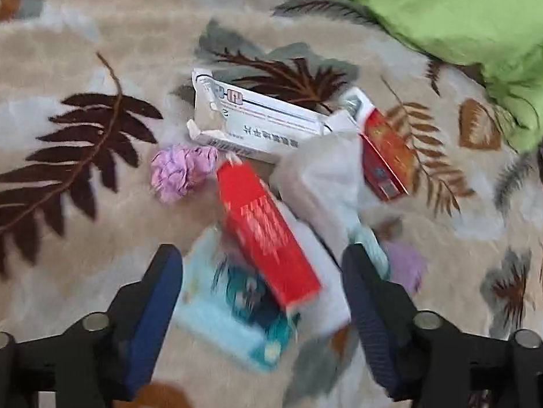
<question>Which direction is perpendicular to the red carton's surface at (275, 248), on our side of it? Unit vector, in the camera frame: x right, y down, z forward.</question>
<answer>[0.14, -0.19, -0.97]</answer>
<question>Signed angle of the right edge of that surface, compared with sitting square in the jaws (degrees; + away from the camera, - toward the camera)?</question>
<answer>6</answer>
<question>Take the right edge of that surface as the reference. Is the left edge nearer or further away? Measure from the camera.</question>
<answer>Nearer.</answer>
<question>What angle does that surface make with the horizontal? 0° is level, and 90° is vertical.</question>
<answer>23°.</answer>
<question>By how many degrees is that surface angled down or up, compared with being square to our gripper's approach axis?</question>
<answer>Up by 33°.</answer>
